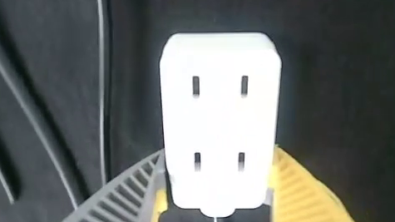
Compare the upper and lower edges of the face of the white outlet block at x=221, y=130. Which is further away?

Lower.

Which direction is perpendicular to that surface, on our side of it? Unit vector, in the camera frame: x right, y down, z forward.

(-0.03, 0.46, -0.89)

